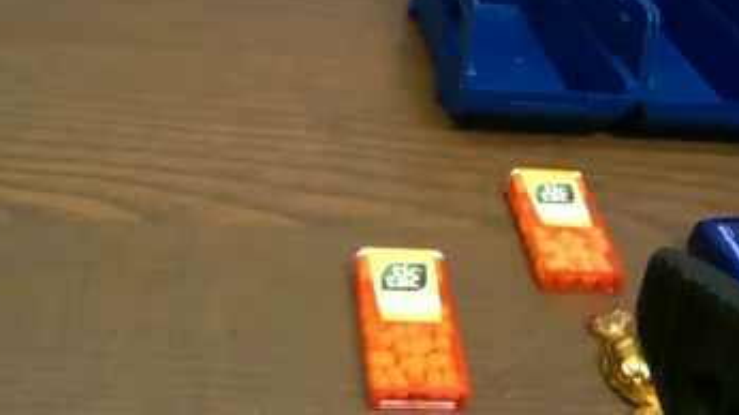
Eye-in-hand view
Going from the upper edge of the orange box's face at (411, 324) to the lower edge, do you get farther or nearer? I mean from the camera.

nearer

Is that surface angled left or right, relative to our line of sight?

right

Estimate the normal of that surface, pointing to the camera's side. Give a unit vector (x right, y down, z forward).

[0.12, -0.65, -0.75]

